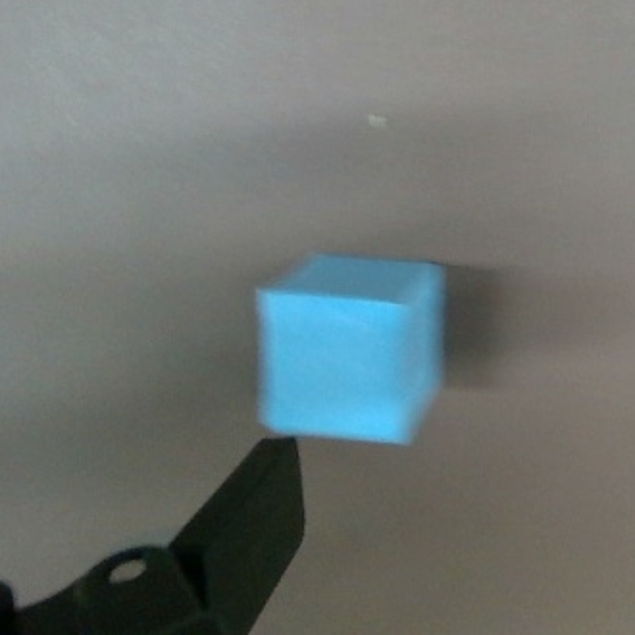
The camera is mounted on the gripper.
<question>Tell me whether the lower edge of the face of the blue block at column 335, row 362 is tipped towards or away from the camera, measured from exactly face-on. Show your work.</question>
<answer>Normal (right, down, forward): x=-0.37, y=0.32, z=-0.87
Result: away from the camera</answer>
